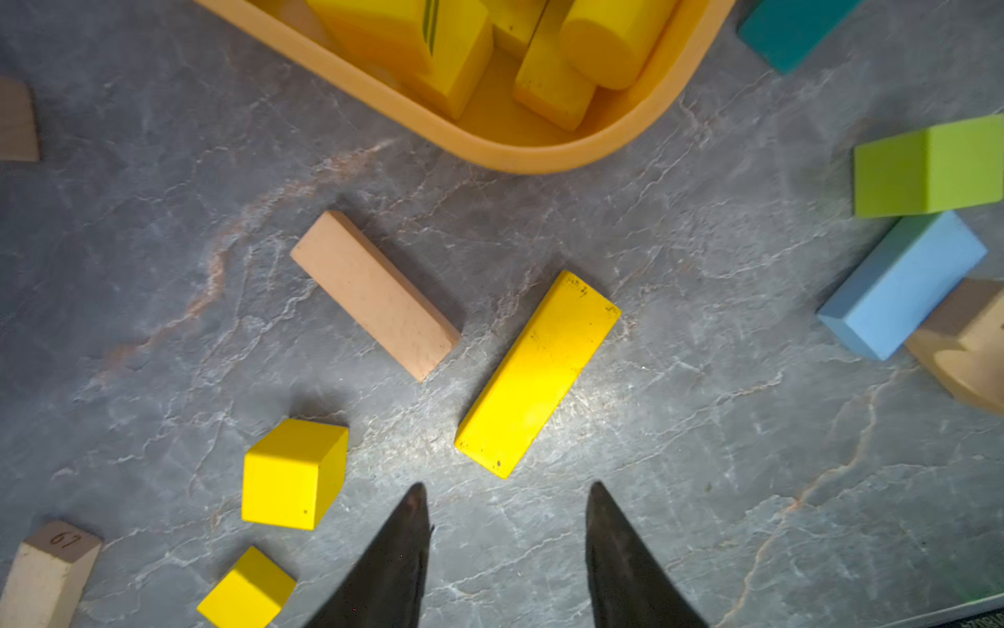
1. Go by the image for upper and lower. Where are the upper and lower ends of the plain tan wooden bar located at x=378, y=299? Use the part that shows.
x=307, y=228 and x=440, y=361
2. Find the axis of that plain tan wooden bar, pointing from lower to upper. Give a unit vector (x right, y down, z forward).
x=-0.71, y=-0.69, z=-0.14
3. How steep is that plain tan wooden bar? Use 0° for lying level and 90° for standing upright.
0 degrees
